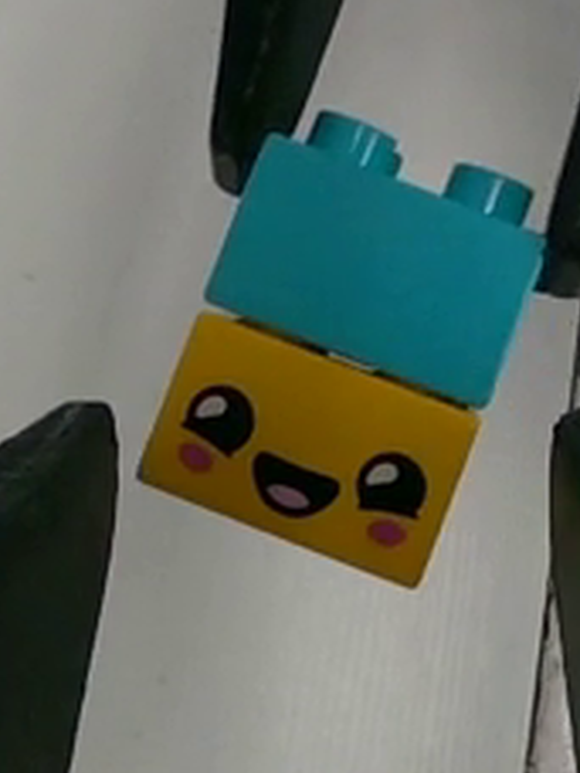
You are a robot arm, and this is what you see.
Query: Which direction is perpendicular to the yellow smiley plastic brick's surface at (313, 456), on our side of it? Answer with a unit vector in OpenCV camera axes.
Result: x=-0.11, y=0.11, z=-0.99
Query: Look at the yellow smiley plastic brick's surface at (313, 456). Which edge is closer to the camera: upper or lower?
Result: Upper.
